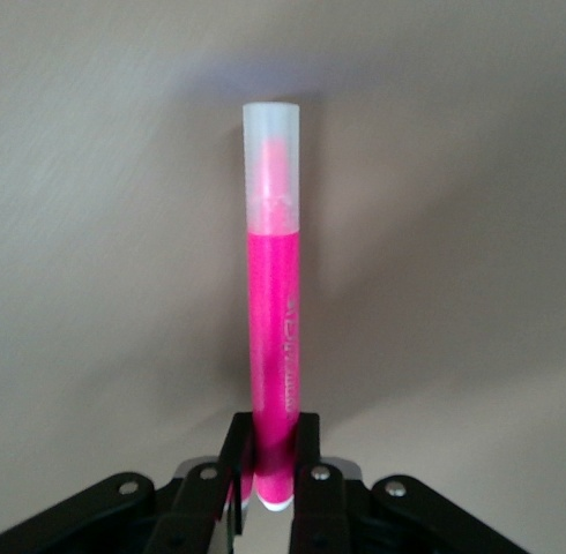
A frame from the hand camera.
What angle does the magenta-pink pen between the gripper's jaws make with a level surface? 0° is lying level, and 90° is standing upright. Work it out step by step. Ends: upper 271,102; lower 274,510
Axis, lower to upper (right, down, forward): x=0.00, y=-0.97, z=-0.23
Up: x=0.01, y=0.35, z=-0.94
Result: 7°
